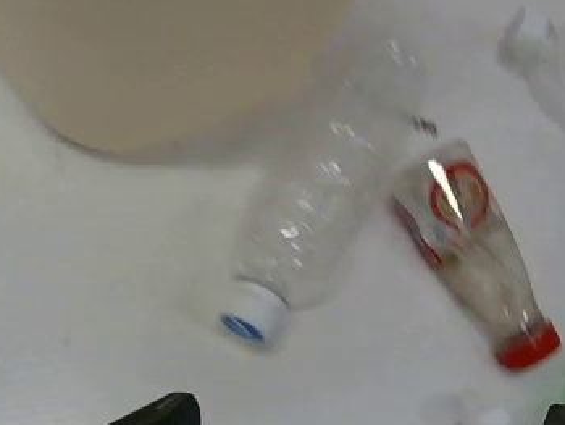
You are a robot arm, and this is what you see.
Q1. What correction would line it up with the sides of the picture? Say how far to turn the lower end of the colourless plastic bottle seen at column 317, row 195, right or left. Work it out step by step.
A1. Ends: lower column 238, row 336; upper column 402, row 46
Result: turn it 29° right

